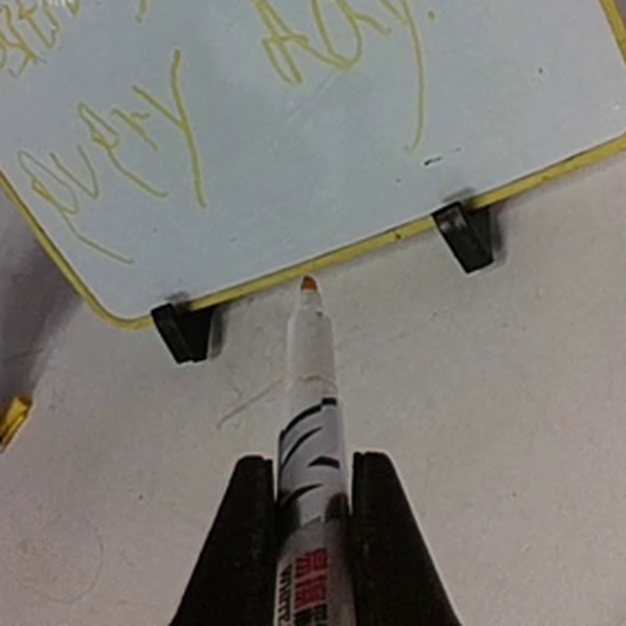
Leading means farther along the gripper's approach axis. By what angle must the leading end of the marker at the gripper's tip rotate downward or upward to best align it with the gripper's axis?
turn it 15° up
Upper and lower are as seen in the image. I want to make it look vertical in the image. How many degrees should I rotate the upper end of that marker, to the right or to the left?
0°
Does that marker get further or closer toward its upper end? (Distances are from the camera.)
further
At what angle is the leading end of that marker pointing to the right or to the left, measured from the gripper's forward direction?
1° left
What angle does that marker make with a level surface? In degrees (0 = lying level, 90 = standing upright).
30°
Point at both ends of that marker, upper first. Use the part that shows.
(310, 277) and (313, 625)
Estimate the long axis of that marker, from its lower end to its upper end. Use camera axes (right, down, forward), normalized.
[-0.01, -0.47, 0.88]
